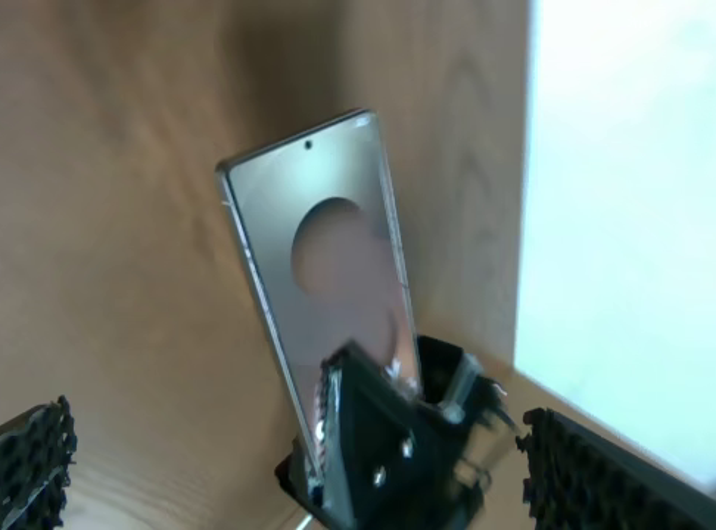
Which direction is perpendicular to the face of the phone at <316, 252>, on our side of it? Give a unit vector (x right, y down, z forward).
x=0.67, y=0.18, z=-0.72
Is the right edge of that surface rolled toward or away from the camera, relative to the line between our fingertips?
Away.
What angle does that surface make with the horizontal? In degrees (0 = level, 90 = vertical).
21°.
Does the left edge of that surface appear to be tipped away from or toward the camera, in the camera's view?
Toward.
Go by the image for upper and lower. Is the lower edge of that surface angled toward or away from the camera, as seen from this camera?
Away.
